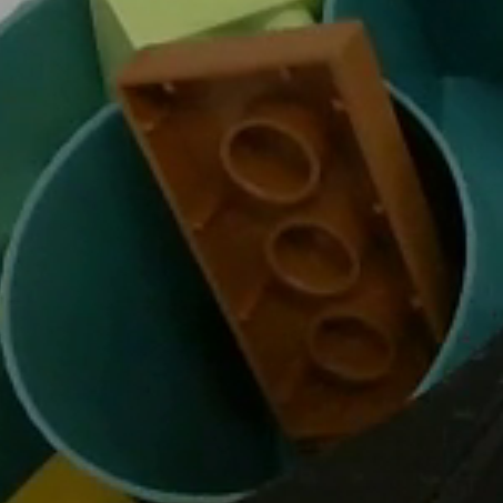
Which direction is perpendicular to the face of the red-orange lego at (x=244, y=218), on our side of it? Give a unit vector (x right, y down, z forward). x=-0.31, y=0.56, z=-0.77
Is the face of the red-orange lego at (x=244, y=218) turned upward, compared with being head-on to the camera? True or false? false
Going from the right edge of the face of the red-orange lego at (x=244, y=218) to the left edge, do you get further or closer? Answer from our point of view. further
